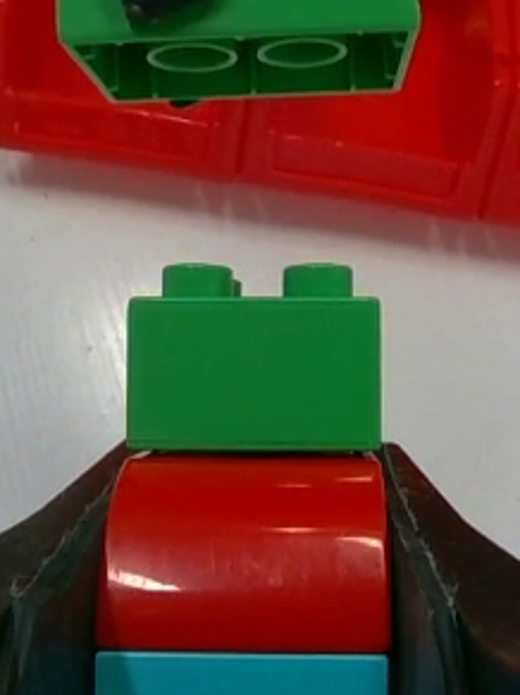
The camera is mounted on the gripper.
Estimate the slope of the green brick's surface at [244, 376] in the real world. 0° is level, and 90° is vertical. 25 deg
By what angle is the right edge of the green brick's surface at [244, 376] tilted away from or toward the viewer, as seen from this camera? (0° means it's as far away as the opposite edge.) 3 deg toward the viewer
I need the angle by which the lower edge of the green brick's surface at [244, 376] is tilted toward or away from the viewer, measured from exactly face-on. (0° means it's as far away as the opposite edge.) 0 deg
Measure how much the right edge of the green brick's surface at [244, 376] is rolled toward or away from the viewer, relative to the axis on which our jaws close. 0 deg
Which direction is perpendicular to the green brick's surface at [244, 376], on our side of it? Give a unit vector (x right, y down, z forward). x=-0.04, y=-0.04, z=-1.00
